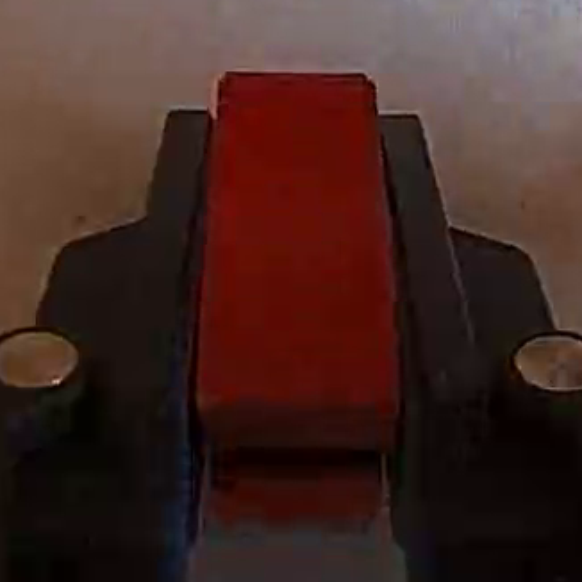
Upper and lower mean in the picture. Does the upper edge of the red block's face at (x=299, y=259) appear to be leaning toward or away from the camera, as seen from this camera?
Away
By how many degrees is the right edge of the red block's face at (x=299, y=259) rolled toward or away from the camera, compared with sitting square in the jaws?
1 degree toward
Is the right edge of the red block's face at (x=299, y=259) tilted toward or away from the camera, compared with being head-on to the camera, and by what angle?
0 degrees
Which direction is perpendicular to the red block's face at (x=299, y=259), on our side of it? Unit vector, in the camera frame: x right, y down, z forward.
(0.00, -0.66, -0.75)
